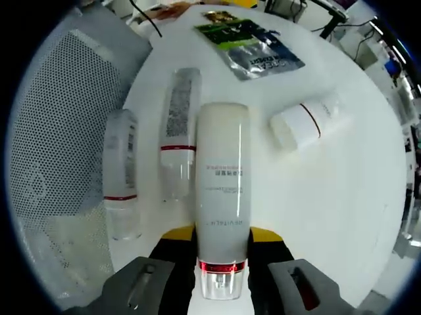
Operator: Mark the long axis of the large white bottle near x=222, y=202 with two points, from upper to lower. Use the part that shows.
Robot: x=220, y=103 and x=222, y=299
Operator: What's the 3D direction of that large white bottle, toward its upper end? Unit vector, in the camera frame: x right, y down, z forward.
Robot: x=-0.01, y=-0.99, z=0.13
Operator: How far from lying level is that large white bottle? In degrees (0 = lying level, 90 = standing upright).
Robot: 1°
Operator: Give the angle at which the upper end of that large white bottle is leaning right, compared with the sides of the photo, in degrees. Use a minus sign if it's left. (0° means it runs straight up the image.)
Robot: 0
